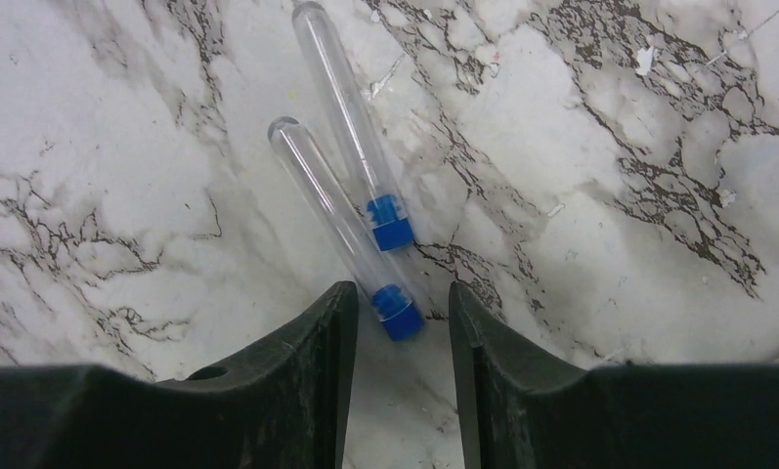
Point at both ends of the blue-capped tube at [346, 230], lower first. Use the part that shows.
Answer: [413, 334] and [276, 119]
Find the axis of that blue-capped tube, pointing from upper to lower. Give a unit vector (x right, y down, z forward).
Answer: x=0.53, y=0.85, z=0.03
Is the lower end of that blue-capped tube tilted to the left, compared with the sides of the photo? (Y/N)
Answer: N
